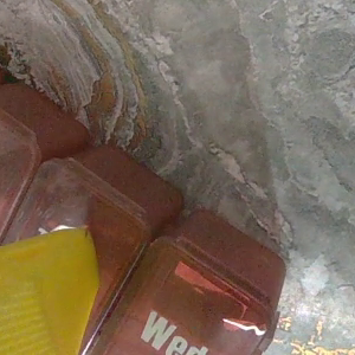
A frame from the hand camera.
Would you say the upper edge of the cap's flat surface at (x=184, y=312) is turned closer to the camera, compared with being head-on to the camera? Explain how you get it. Normal (right, down, forward): x=-0.37, y=0.29, z=-0.88
Result: yes
